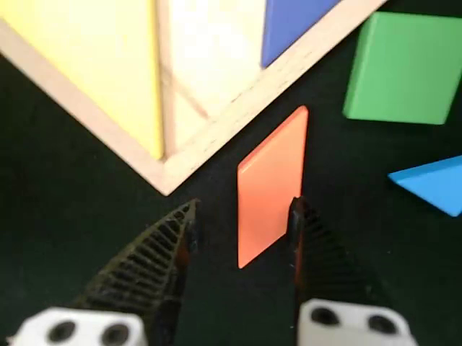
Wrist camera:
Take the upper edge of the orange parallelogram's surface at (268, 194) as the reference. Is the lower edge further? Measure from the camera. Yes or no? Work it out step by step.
Normal (right, down, forward): [0.07, 0.45, -0.89]
Result: yes
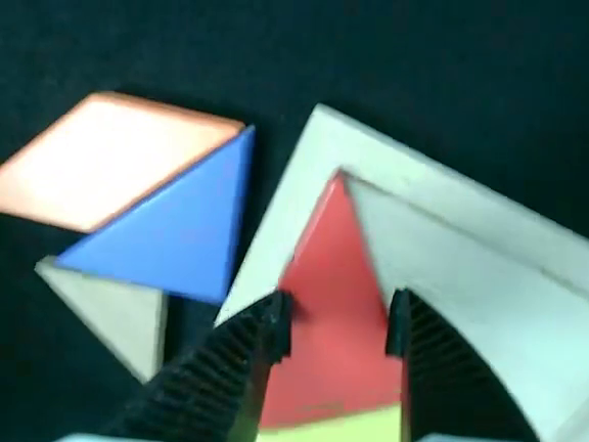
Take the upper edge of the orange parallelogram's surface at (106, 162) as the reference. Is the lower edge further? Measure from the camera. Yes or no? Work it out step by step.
Normal (right, down, forward): [-0.10, 0.40, -0.91]
Result: yes
